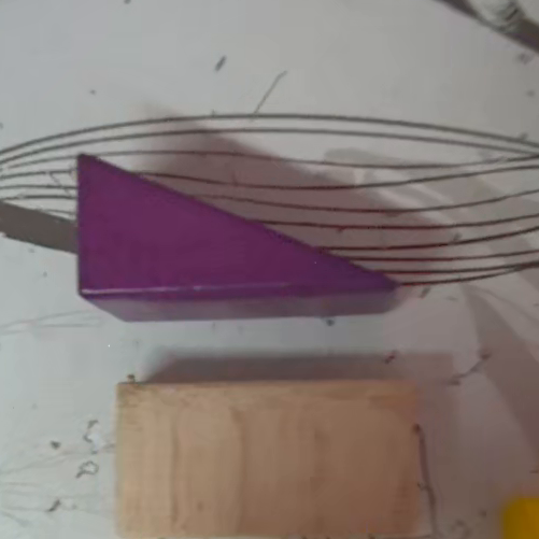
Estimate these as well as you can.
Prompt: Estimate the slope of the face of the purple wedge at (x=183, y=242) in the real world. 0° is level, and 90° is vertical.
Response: 1 deg

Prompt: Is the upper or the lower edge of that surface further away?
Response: Upper

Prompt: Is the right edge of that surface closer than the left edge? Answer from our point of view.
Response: Yes

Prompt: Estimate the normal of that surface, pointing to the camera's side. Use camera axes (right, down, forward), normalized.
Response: x=-0.07, y=-0.22, z=-0.97

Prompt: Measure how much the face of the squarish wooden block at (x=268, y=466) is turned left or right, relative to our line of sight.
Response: Left by 3 deg

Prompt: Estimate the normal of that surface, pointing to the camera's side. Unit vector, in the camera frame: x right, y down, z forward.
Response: x=-0.06, y=-0.25, z=-0.97

